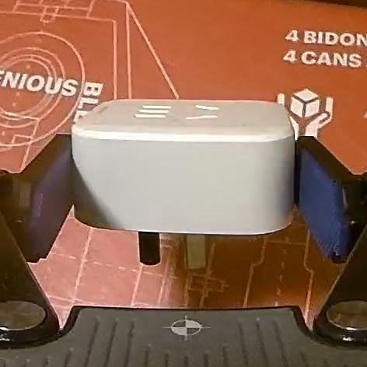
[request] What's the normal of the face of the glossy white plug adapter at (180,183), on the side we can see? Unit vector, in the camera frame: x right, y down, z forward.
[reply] x=-0.15, y=0.42, z=-0.90
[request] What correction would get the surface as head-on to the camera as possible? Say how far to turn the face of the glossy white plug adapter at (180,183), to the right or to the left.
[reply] turn it 10° right
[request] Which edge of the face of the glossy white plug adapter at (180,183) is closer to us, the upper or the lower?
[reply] upper
